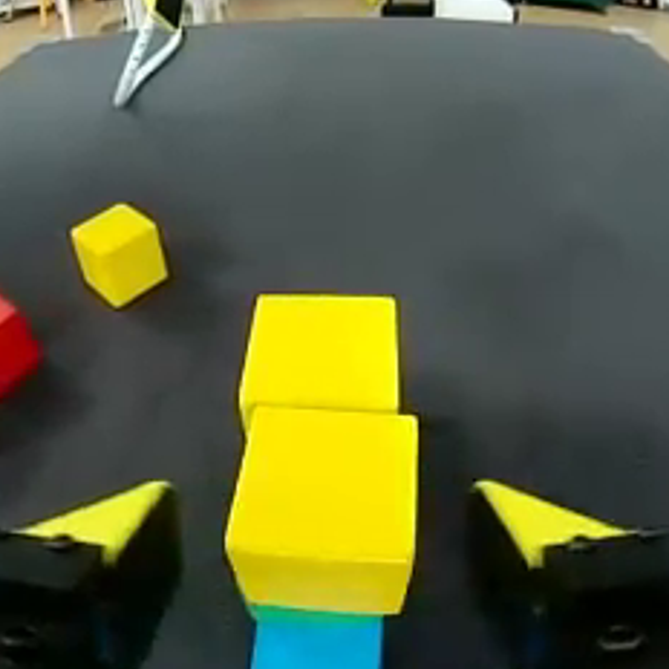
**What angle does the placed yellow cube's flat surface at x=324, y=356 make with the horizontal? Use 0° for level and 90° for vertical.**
2°.

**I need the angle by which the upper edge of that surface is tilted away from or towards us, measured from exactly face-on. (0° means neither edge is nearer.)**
Away by 41°.

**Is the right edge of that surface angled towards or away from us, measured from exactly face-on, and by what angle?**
Towards by 2°.

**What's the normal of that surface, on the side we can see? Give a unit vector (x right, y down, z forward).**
(-0.01, -0.68, -0.73)

